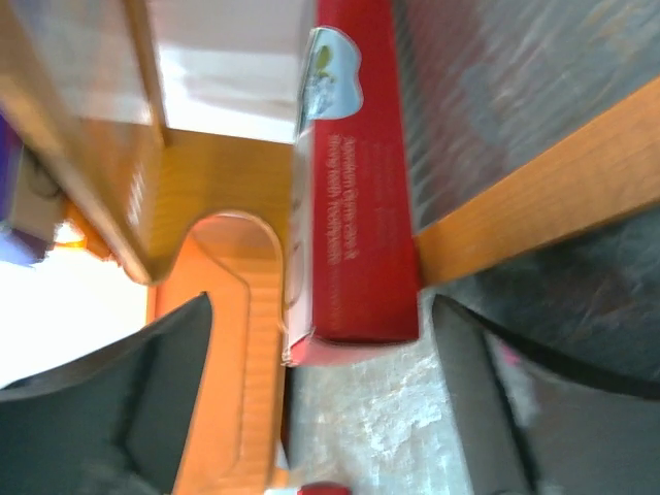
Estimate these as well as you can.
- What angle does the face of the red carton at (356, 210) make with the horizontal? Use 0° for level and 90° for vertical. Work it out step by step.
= Normal (right, down, forward): (0.22, -0.38, -0.90)
Up: (-0.96, -0.05, -0.27)
Result: 87°
